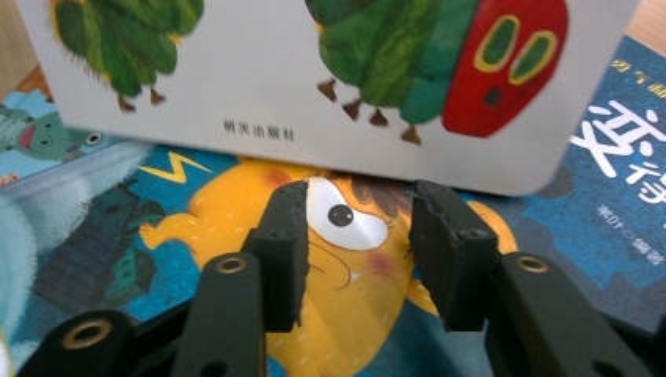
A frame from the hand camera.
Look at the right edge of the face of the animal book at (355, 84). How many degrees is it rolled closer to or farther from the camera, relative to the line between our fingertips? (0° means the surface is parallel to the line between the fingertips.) closer to the camera by 9°
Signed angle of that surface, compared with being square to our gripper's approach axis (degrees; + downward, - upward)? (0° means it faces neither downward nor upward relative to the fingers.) 13
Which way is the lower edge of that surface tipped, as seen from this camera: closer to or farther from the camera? farther from the camera
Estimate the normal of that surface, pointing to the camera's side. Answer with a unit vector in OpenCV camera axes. [-0.16, 0.51, -0.85]
